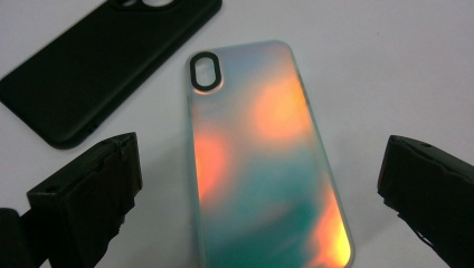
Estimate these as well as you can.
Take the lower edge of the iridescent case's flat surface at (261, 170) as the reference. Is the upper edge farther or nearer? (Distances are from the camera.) farther
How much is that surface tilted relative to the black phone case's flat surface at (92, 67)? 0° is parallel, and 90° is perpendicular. 1 deg
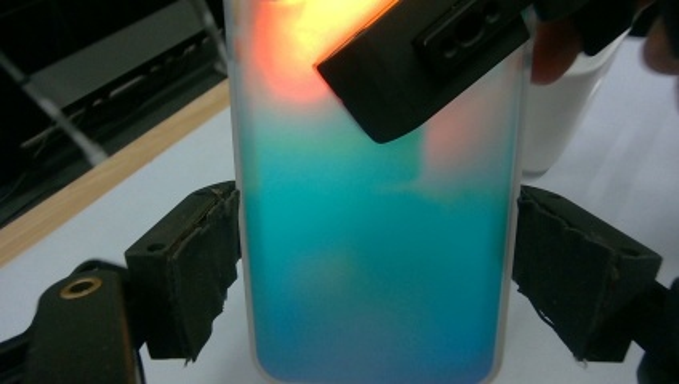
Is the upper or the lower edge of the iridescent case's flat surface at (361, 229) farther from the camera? the lower edge
